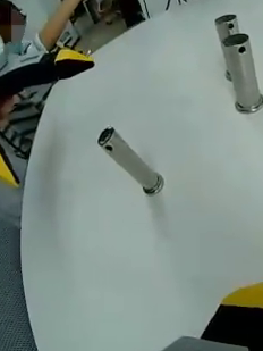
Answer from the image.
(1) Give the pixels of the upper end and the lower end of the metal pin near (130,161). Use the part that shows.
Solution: (103,131) and (160,190)
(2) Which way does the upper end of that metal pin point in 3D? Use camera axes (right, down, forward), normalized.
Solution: (-0.54, -0.46, -0.71)
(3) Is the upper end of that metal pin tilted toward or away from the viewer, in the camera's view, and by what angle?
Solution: 44° toward
